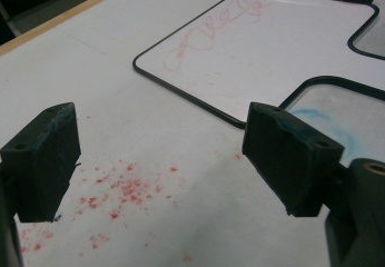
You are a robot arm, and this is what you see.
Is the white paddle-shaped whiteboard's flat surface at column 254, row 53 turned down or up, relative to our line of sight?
Up
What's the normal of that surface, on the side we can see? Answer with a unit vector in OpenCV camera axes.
x=-0.08, y=-0.64, z=-0.77
